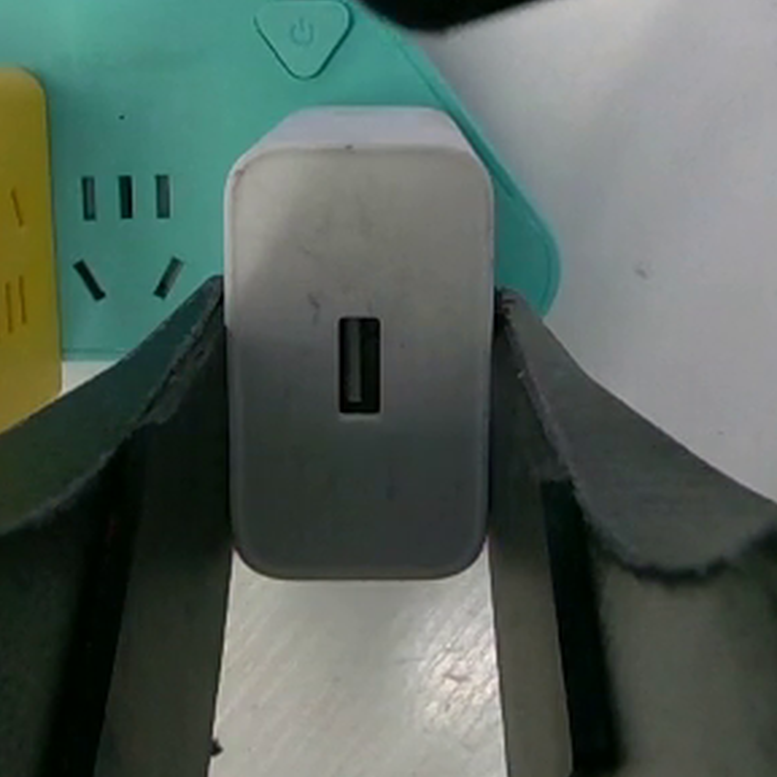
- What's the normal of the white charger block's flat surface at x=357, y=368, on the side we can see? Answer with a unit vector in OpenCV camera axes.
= x=0.02, y=0.26, z=-0.97
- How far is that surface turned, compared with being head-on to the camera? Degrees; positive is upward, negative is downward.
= -14
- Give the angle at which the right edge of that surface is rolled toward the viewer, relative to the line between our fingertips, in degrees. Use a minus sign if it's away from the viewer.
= -3
